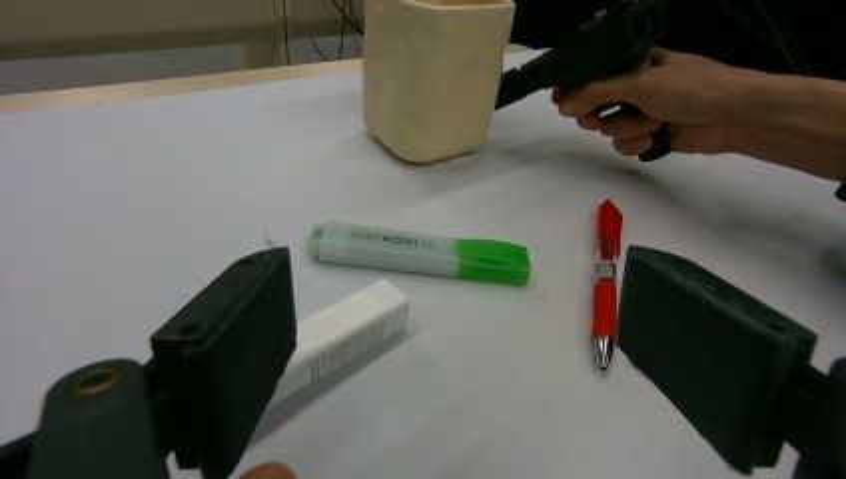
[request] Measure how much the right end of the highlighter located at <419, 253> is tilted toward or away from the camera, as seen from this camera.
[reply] 2° away.
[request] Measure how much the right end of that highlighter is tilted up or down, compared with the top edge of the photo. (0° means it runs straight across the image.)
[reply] 7° down.
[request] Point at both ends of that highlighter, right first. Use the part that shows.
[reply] <531, 267> and <308, 240>
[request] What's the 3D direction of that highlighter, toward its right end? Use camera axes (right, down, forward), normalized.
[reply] (0.99, 0.12, 0.04)
